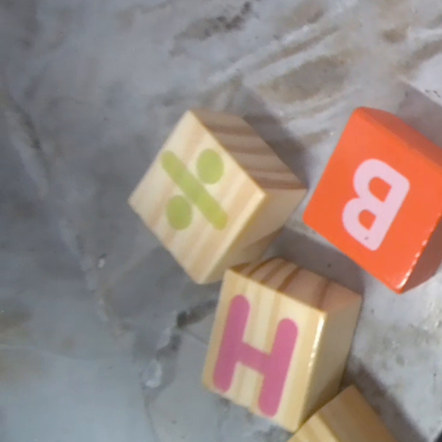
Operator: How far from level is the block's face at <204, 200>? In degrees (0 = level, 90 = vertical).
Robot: 0°
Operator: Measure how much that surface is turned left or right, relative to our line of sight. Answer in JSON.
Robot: {"direction": "left", "degrees": 52}
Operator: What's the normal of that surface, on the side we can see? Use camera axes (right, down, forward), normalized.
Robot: x=-0.77, y=0.11, z=-0.63
